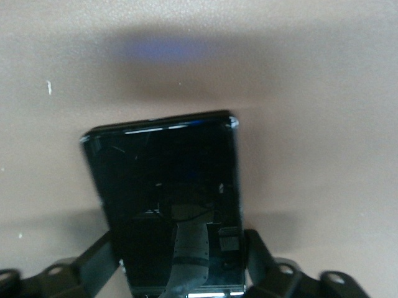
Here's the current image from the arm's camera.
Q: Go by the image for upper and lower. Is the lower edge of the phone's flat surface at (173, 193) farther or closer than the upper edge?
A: farther
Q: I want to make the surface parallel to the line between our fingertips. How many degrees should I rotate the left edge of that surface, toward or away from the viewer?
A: turn it 2° toward the viewer
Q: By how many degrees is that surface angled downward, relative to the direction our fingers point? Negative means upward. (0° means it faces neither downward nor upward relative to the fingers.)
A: 14
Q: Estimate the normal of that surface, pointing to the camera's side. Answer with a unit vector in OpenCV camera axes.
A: x=-0.02, y=0.34, z=-0.94
